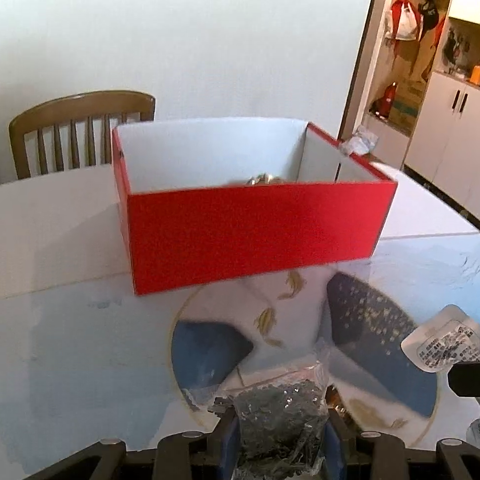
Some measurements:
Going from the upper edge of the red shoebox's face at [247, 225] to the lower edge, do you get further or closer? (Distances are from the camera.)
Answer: Further.
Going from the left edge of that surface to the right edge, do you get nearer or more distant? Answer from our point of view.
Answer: More distant.
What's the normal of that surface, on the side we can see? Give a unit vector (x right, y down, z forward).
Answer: (0.33, 0.59, -0.74)
